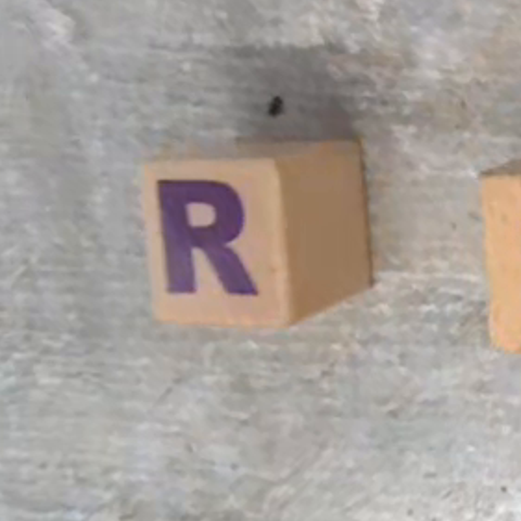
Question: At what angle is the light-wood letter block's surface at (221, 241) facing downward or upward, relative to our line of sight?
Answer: Down by 13 degrees.

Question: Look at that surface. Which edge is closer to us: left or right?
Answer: Right.

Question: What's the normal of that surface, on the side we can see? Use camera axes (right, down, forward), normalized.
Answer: [-0.56, 0.19, -0.81]

